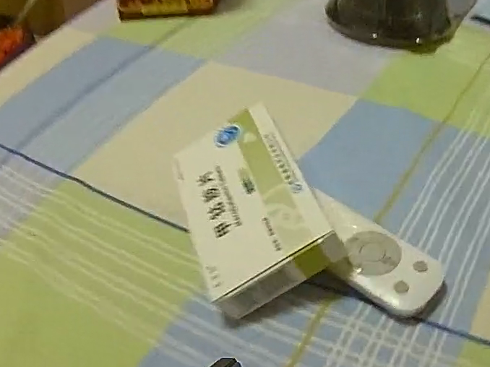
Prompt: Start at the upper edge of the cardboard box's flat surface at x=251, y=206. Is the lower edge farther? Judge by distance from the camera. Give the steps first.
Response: Normal (right, down, forward): [-0.44, -0.59, -0.68]
Result: nope

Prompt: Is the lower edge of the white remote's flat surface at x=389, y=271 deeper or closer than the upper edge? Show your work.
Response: Normal (right, down, forward): [-0.12, -0.70, -0.70]
Result: closer

